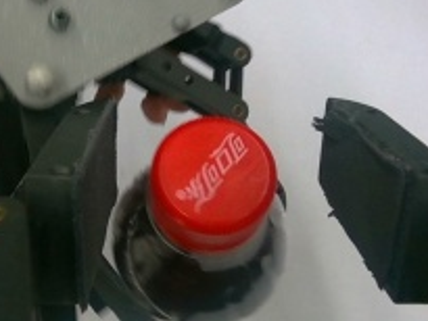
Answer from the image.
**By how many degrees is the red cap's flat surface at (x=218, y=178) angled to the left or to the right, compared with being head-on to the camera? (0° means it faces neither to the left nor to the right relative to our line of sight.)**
6° right

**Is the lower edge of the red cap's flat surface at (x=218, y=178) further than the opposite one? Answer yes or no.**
no

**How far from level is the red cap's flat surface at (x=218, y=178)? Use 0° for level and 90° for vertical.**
7°

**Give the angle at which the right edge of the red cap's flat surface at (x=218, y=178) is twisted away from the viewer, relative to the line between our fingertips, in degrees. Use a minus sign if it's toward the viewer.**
0

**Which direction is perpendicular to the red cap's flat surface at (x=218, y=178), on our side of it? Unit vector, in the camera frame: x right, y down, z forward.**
(0.09, -0.25, -0.96)

